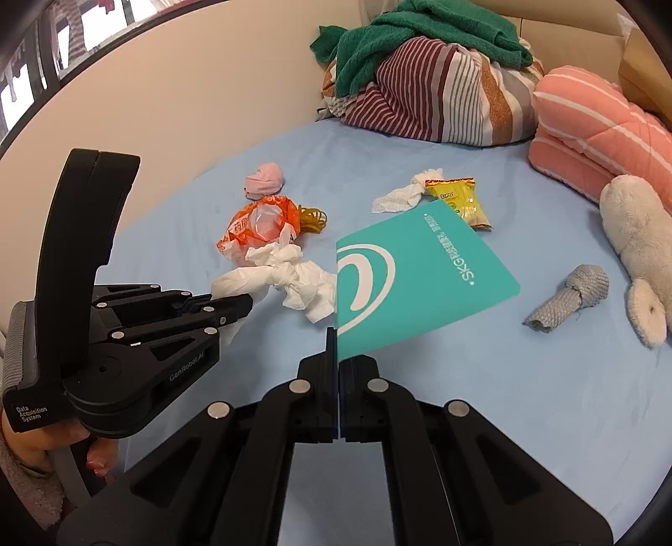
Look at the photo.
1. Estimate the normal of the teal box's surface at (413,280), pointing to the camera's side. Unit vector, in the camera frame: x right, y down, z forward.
x=-0.46, y=-0.69, z=-0.55
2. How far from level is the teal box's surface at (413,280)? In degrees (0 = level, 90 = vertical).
18°
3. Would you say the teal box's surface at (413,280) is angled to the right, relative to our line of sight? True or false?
False
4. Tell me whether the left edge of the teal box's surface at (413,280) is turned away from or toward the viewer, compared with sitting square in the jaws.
Away from the viewer
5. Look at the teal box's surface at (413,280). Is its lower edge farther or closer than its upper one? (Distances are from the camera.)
Closer
